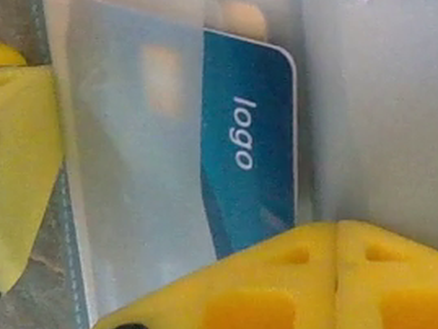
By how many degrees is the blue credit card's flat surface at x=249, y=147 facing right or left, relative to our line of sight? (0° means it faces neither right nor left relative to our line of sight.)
48° left
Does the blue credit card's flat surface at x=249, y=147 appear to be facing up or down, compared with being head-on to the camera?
Down
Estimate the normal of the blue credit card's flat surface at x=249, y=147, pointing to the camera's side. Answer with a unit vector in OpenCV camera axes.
(-0.73, 0.34, -0.59)
